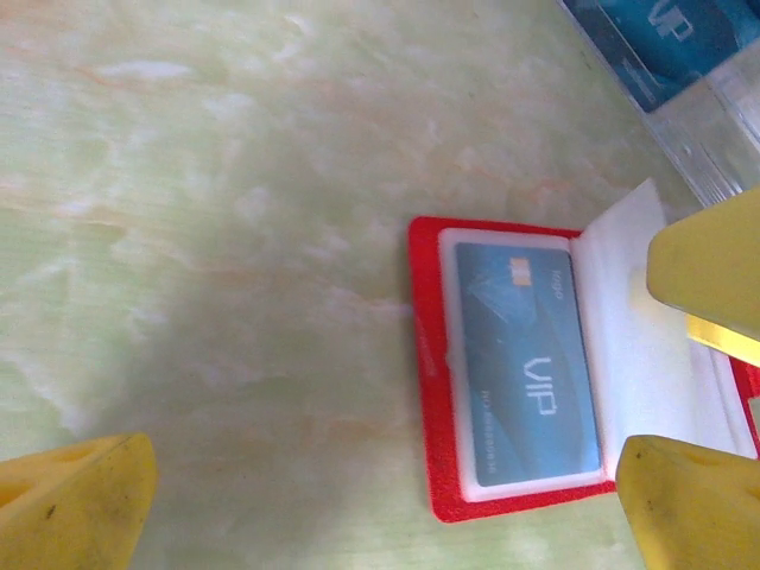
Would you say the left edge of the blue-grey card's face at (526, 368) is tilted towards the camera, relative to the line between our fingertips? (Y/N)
Y
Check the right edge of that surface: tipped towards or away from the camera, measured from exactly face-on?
away
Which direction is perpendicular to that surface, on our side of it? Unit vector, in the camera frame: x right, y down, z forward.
(0.31, -0.25, -0.92)
